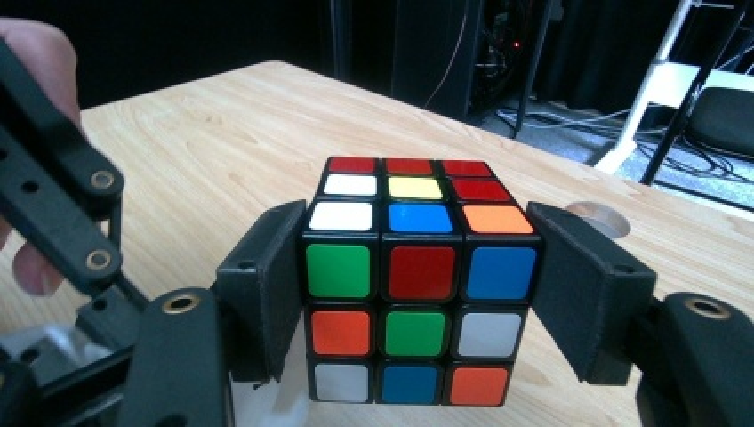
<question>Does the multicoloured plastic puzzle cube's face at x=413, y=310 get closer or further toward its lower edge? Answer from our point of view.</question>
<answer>further</answer>
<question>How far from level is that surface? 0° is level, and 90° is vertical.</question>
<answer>81°</answer>
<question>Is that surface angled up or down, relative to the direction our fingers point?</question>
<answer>down</answer>
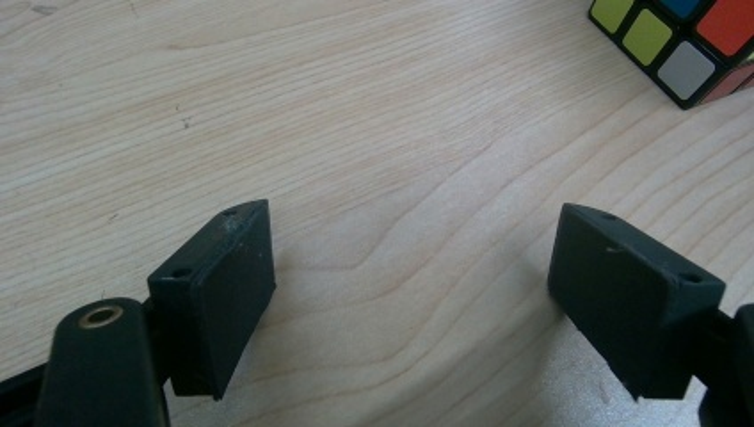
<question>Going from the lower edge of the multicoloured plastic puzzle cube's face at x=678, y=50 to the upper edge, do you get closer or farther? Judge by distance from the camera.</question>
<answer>closer</answer>
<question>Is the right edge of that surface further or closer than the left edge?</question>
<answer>closer</answer>
